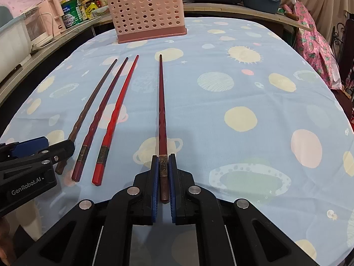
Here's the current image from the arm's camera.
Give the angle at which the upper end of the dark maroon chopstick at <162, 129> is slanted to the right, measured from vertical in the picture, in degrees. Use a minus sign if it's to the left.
-2
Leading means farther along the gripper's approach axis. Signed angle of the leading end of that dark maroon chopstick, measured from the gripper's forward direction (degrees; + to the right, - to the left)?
-2
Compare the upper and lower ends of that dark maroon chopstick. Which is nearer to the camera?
The lower end
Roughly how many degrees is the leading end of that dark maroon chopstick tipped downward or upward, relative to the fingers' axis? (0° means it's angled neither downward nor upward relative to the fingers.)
32 degrees upward
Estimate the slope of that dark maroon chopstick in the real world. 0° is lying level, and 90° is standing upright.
2 degrees
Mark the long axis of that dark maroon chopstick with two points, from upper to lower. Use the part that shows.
<160, 54> and <164, 203>
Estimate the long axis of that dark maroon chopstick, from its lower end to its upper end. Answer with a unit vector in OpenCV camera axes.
(-0.08, -0.77, 0.63)
